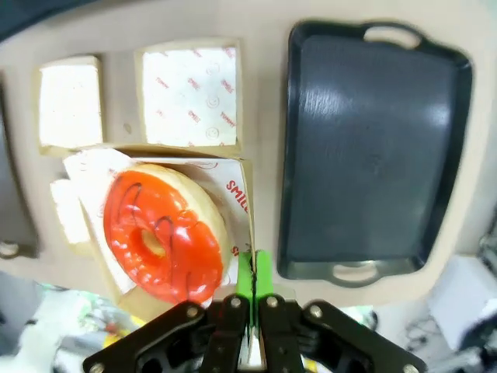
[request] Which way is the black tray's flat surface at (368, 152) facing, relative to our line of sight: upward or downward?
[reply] downward
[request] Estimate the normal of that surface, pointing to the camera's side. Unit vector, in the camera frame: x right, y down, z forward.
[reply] x=-0.02, y=0.41, z=-0.91
